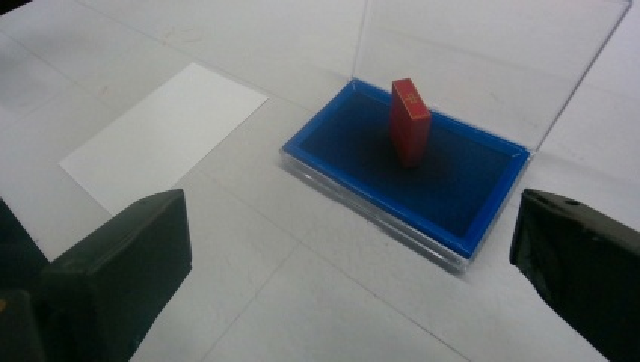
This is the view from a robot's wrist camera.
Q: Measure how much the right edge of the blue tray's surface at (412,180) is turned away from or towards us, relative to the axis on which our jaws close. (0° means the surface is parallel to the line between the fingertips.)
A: 8° towards.
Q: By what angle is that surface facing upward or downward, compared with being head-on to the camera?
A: 34° up.
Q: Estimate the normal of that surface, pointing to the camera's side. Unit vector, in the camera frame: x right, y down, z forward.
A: (-0.12, -0.56, -0.82)
